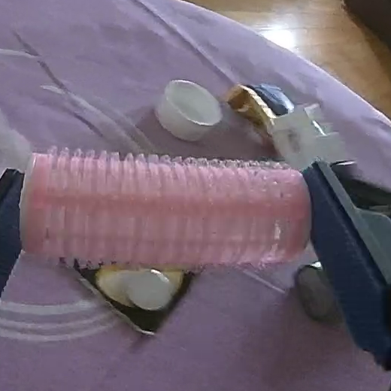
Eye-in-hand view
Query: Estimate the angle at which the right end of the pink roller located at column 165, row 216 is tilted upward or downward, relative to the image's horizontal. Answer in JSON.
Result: {"direction": "down", "degrees": 1}
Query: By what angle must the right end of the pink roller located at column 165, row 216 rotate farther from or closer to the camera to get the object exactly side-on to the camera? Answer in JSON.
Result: {"turn": "closer", "degrees": 7}
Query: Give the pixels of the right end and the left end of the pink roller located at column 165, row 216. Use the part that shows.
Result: column 310, row 212 and column 20, row 209
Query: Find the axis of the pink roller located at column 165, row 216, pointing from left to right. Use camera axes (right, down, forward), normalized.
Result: x=0.99, y=0.00, z=0.17
